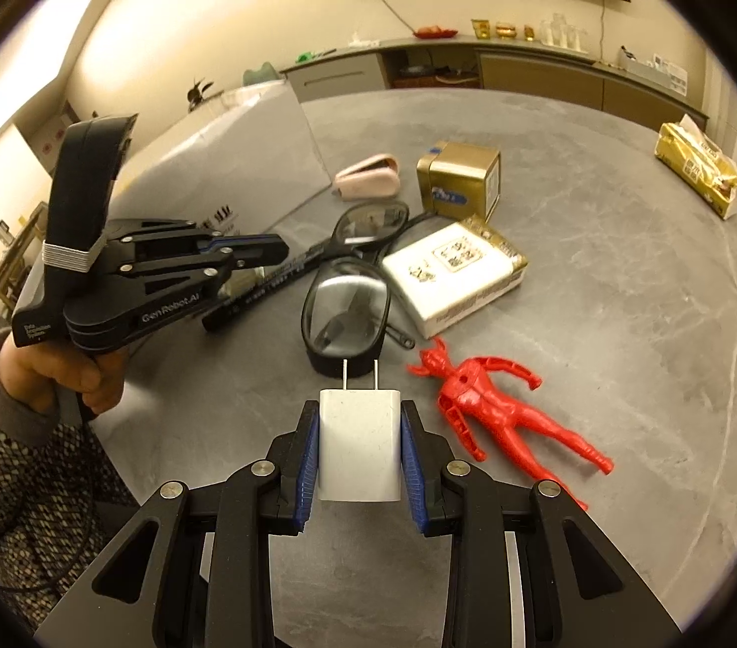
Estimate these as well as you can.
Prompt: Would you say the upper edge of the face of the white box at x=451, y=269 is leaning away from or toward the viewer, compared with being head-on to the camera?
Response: away from the viewer

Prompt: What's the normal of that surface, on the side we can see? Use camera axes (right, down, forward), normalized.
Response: x=-0.24, y=-0.52, z=-0.82

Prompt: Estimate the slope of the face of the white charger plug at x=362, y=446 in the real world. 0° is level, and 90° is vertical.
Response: 15 degrees

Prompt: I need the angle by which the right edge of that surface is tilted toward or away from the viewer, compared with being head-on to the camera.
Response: toward the viewer by 2 degrees

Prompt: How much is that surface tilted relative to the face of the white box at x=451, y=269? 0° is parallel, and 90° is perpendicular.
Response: 15 degrees

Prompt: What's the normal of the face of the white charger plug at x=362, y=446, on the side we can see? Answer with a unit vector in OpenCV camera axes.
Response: x=-0.02, y=-0.40, z=-0.91

